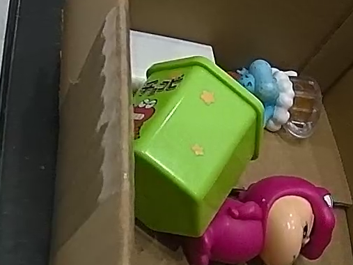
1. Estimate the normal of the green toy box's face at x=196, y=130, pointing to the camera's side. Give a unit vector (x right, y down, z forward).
x=0.37, y=-0.38, z=-0.84
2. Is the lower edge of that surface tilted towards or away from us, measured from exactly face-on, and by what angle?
Towards by 25 degrees.
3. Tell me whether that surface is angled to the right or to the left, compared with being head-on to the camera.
Right.
